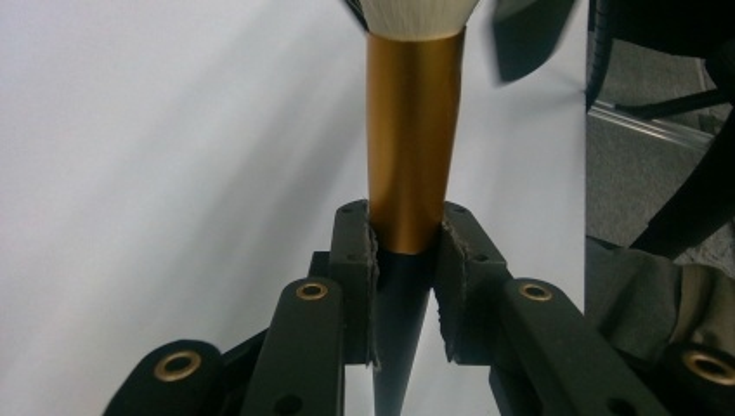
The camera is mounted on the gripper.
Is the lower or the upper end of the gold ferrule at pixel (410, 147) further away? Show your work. Ends: lower (404, 253); upper (416, 32)
Axis, upper to lower (right, down, forward): [0.01, 0.84, 0.55]
Result: lower
